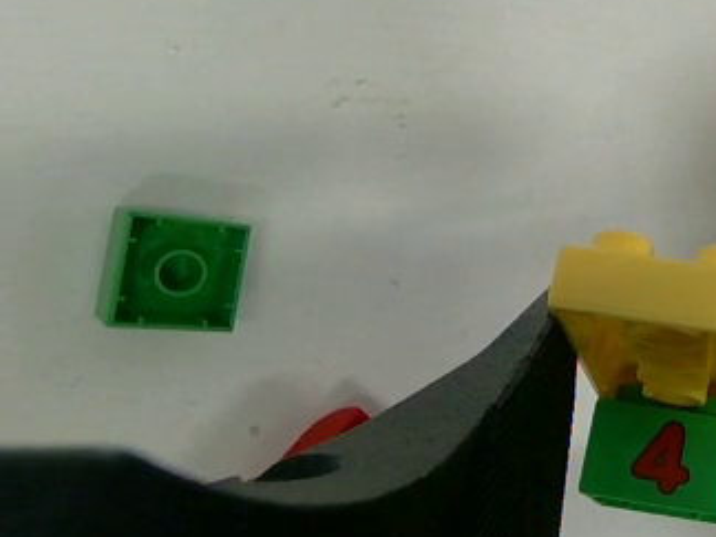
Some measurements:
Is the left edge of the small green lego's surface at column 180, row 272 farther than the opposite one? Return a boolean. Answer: False
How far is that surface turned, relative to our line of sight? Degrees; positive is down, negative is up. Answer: 5
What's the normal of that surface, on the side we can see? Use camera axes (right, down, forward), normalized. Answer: (0.34, 0.09, -0.94)
